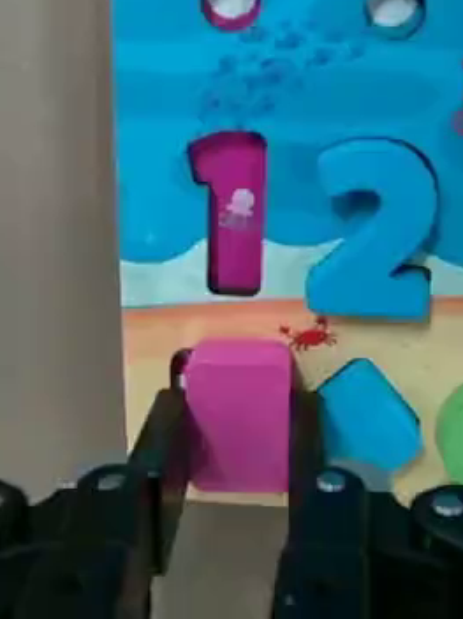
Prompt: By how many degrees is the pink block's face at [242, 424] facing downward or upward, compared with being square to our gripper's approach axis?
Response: 2 deg down

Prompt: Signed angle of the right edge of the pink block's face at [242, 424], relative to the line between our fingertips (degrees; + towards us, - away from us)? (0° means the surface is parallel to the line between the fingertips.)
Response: -1

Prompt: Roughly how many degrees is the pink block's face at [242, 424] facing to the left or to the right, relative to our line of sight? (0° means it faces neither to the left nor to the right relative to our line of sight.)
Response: 3 deg left

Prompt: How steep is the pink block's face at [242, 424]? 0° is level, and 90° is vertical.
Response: 10 deg

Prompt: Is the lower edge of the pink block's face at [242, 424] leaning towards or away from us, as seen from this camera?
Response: away

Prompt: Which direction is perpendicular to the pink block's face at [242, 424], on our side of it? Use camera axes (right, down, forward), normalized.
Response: (-0.06, 0.30, -0.95)

